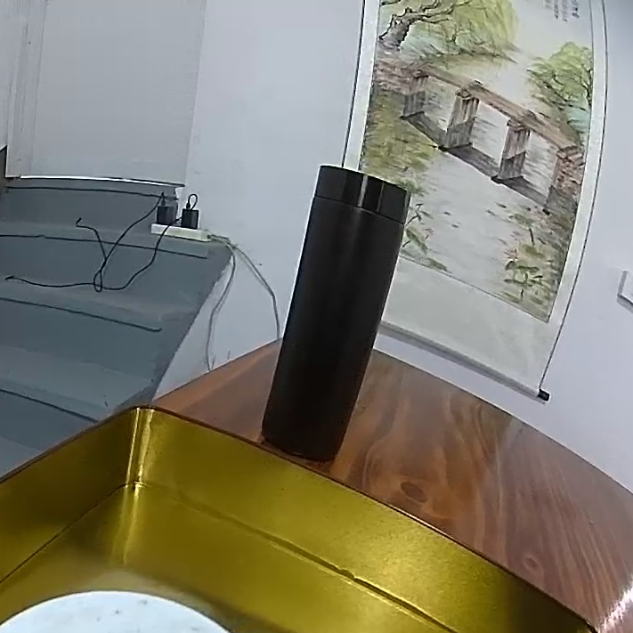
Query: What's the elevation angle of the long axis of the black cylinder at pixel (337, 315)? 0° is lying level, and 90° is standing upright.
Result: 88°
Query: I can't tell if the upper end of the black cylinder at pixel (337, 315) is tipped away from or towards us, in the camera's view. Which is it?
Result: Towards us
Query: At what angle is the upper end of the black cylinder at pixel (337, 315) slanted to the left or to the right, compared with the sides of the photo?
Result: To the right by 13°
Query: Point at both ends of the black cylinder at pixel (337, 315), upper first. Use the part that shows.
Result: (364, 173) and (301, 457)
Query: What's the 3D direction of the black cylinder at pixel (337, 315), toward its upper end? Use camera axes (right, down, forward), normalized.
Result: x=0.24, y=-0.96, z=-0.16
